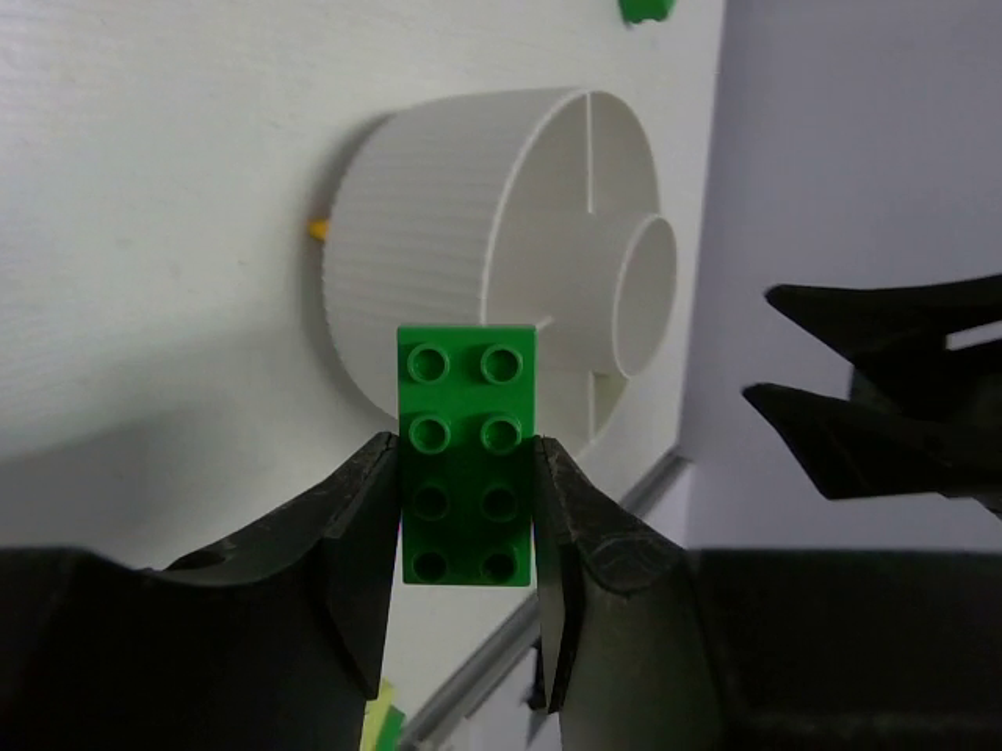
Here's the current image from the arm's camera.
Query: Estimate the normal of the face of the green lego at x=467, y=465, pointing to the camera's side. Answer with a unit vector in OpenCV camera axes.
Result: x=0.06, y=0.11, z=-0.99
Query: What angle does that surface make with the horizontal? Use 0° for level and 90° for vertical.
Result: 54 degrees
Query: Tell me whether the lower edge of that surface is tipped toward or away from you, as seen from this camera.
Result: Away
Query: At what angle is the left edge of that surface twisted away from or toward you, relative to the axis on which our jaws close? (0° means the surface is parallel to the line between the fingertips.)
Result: 3 degrees toward
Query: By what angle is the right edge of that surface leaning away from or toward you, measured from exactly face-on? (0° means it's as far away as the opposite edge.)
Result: 0 degrees
